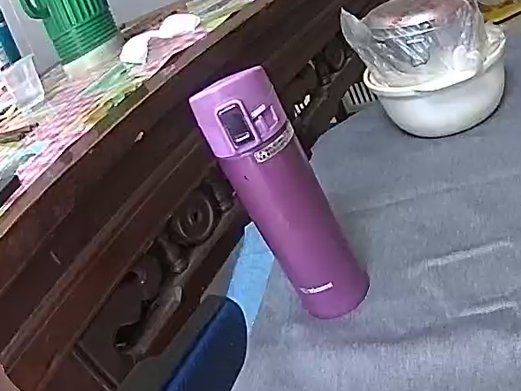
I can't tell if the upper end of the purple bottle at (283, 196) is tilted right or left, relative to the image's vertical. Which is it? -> left
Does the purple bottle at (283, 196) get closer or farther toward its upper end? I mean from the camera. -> closer
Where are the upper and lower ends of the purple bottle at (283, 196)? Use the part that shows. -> (224, 78) and (347, 312)
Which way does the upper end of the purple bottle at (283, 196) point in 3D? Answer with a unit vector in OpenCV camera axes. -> [-0.43, -0.78, -0.46]
